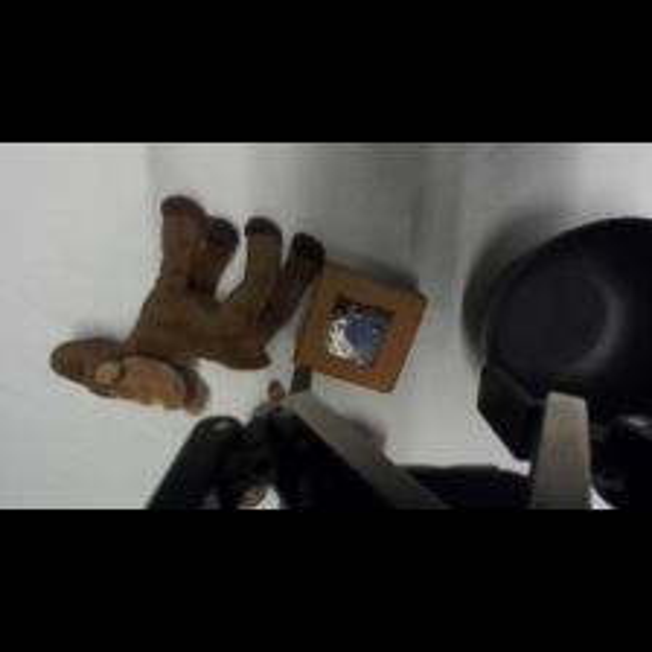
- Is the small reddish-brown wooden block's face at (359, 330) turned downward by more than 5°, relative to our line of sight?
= Yep
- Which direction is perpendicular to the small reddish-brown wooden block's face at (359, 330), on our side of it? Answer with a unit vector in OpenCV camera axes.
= (0.00, 0.24, -0.97)
